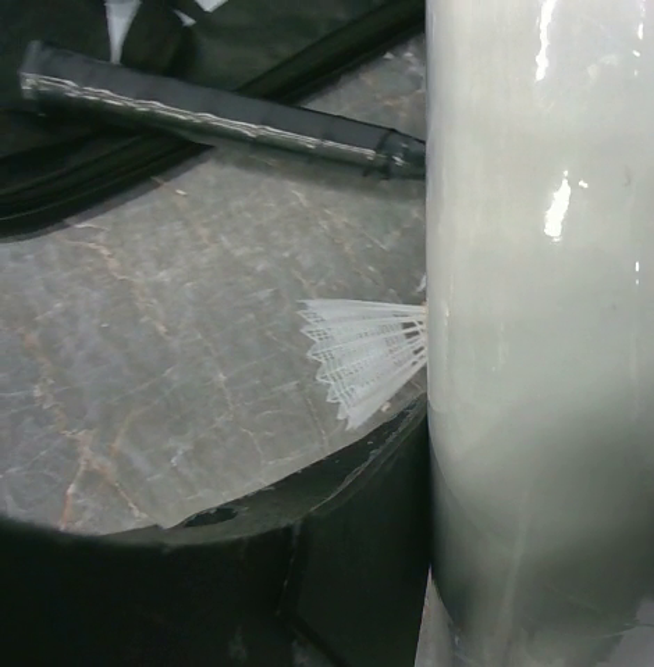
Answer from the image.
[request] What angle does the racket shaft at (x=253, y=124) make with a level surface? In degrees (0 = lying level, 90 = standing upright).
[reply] 1 deg
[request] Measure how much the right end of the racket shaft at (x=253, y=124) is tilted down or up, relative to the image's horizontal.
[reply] 12 deg down
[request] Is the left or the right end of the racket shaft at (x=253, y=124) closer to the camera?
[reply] the right end
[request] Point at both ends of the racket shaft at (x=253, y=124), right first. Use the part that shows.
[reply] (x=426, y=160) and (x=18, y=73)
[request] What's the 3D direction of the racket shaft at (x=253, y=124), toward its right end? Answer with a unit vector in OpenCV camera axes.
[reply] [0.98, 0.15, -0.16]
